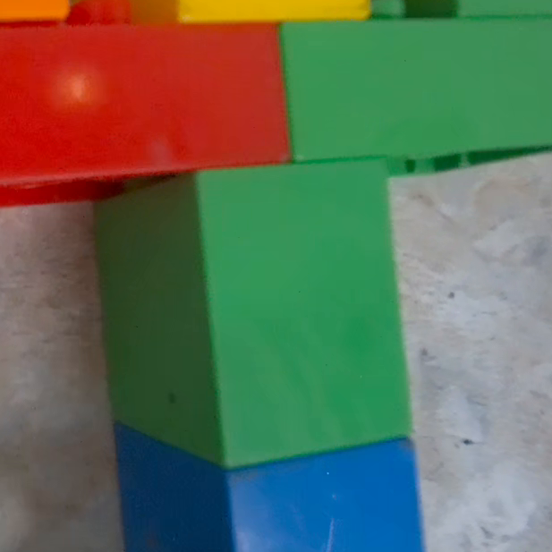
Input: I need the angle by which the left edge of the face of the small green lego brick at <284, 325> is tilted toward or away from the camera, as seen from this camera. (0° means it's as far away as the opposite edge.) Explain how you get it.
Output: Normal (right, down, forward): (0.64, -0.09, -0.76)
Result: 40° toward the camera.
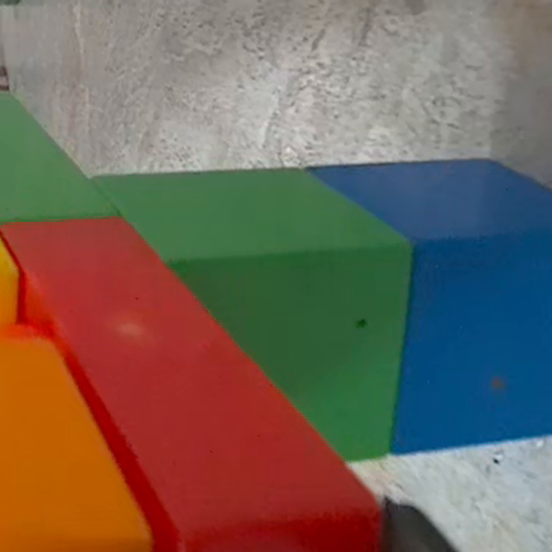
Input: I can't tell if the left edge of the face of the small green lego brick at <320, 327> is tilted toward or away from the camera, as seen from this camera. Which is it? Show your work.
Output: Normal (right, down, forward): (0.42, 0.46, -0.79)
Result: Toward the camera.
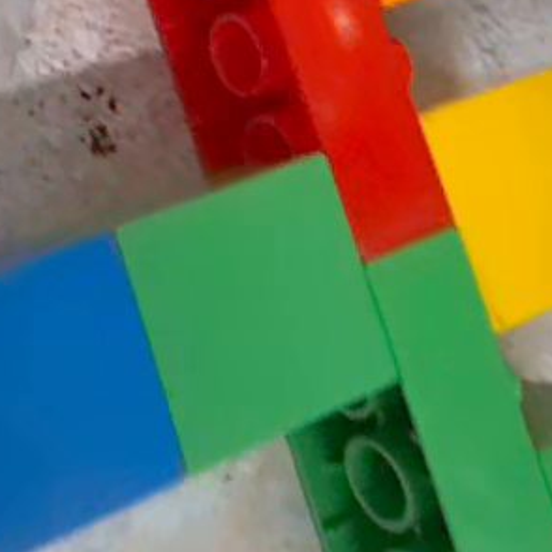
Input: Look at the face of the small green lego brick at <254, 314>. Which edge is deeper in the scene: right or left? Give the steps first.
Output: Normal (right, down, forward): (0.62, -0.03, -0.79)
Result: The right edge.
